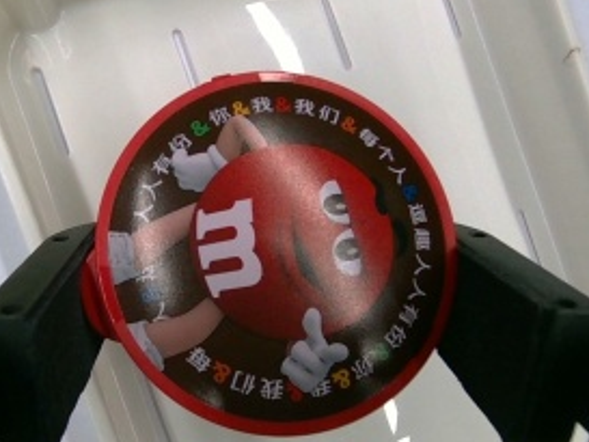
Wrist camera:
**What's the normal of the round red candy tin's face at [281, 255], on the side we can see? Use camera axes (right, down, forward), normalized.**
x=0.22, y=-0.15, z=-0.96

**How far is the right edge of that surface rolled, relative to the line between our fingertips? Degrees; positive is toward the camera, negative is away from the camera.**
-4

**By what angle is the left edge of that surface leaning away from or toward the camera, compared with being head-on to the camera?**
toward the camera by 11°

